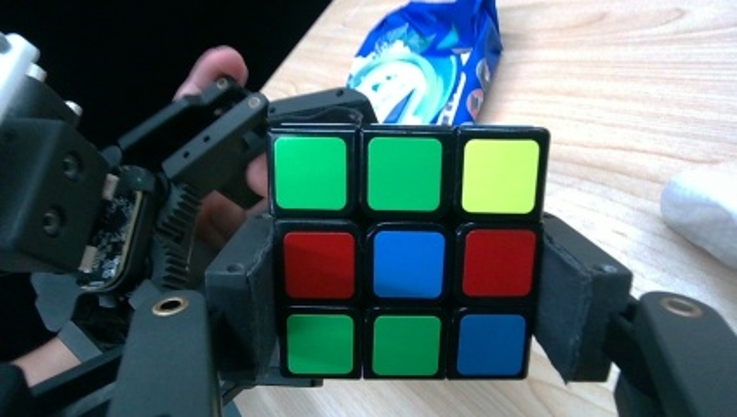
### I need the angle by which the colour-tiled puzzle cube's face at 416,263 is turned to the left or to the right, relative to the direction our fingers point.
Right by 2°.

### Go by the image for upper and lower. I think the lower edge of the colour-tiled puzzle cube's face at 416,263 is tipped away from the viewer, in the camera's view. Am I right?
Yep.

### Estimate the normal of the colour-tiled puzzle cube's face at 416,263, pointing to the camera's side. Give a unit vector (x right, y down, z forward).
x=0.04, y=0.15, z=-0.99

